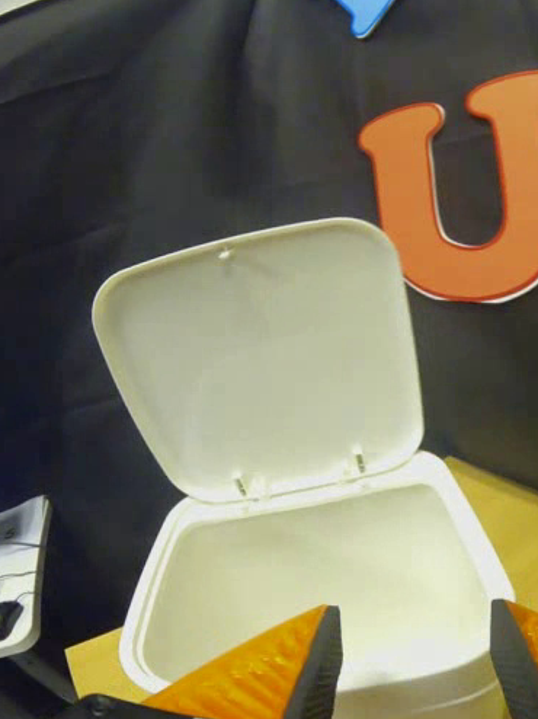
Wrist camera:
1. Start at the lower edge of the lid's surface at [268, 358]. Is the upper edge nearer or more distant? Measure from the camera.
nearer
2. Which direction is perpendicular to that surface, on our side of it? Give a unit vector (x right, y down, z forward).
[-0.05, 0.37, -0.93]
